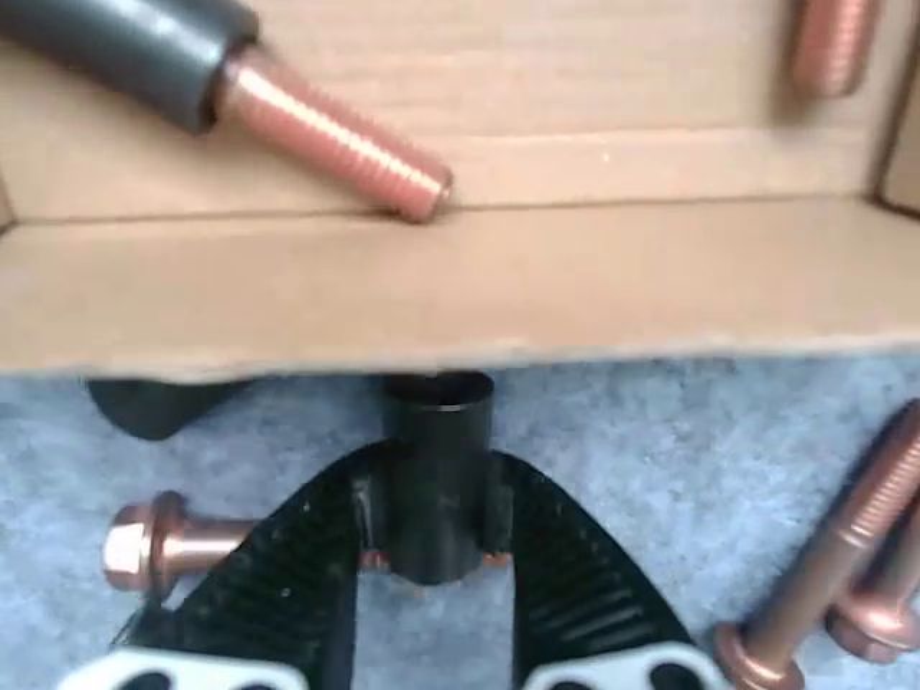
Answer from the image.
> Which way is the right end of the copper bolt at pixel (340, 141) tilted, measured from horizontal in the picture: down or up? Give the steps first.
Ends: right (444, 203); left (222, 72)
Result: down
